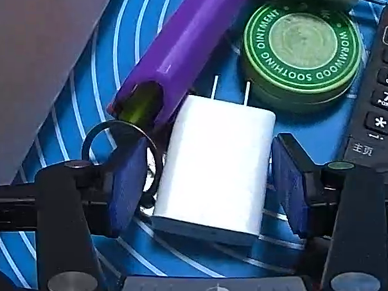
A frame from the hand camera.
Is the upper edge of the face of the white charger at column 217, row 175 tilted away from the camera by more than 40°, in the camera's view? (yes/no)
No.

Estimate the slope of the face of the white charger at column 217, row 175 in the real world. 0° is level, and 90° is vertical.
4°.

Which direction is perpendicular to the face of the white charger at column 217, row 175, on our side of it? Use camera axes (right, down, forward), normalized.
x=-0.01, y=-0.33, z=-0.95

